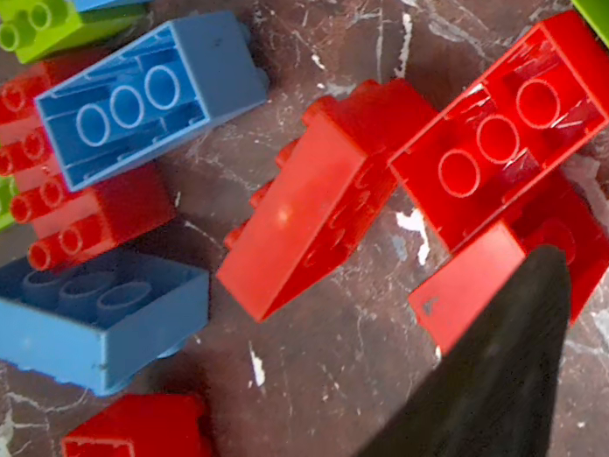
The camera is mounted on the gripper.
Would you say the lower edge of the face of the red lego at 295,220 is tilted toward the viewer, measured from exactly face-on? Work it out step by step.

Normal (right, down, forward): x=-0.68, y=0.40, z=-0.62
Result: No.

